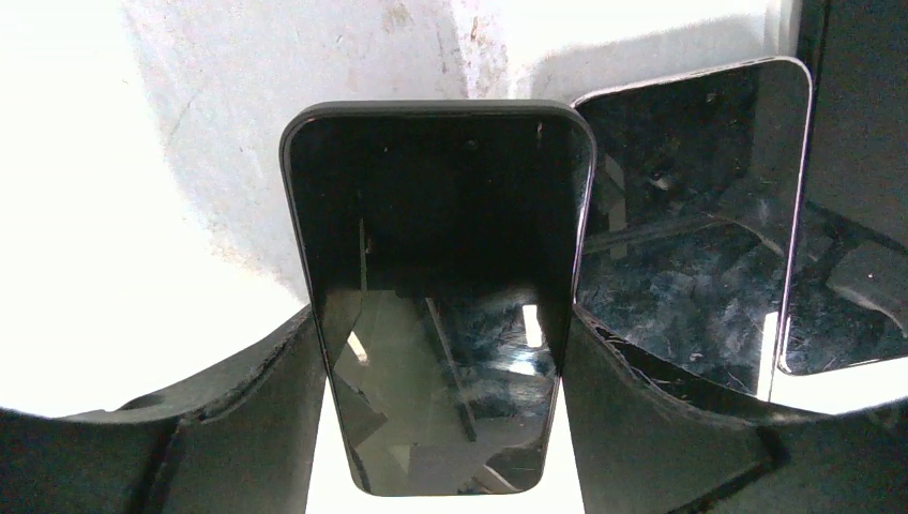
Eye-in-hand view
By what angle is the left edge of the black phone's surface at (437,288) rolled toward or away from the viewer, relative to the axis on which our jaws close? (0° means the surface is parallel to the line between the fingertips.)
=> 0 degrees
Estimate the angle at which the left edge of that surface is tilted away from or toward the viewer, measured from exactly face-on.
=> 2 degrees away from the viewer
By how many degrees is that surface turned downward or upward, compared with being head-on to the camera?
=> 35 degrees downward
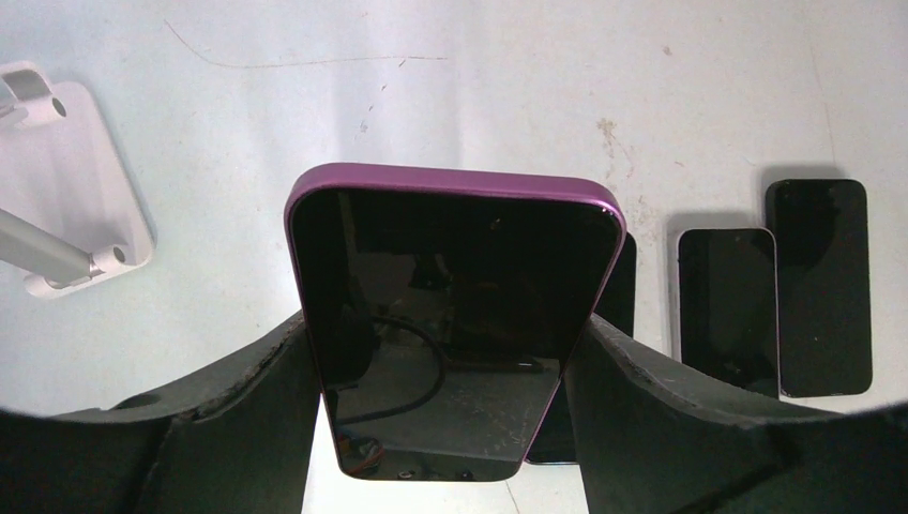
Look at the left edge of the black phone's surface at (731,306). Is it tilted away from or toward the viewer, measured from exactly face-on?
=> toward the viewer
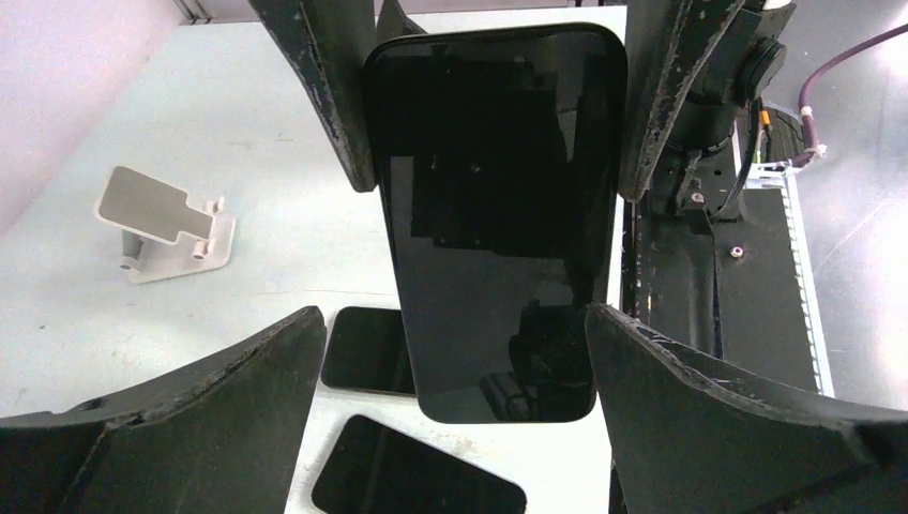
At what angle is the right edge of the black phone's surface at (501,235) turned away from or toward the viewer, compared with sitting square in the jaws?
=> 6 degrees toward the viewer
